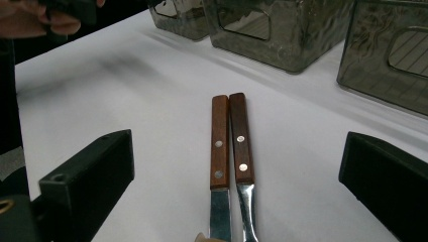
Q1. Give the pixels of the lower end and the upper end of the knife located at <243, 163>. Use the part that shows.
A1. <250, 241> and <236, 93>

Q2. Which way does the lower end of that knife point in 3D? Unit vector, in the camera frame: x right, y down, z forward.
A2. (0.00, 0.75, -0.66)

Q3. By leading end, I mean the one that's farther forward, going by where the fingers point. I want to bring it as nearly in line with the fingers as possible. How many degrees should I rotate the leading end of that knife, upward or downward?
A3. Turn it down by 31 degrees.

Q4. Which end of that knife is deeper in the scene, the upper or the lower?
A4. Upper.

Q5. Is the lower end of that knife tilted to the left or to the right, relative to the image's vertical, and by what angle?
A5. Right by 5 degrees.

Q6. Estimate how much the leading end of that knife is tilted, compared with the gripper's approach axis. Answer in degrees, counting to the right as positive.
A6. 0

